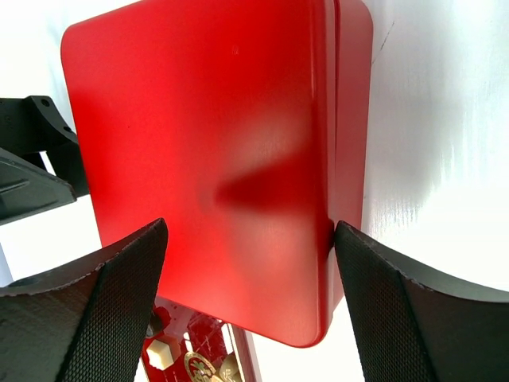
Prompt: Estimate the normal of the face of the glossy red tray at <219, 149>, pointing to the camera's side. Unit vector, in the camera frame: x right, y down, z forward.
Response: x=-0.52, y=0.27, z=-0.81

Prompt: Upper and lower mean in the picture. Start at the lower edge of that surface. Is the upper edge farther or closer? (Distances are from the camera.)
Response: Closer.

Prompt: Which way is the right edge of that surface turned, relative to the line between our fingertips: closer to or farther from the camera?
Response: Closer.

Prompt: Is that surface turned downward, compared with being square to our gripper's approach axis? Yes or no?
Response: No.

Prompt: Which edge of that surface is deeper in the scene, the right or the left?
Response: Left.

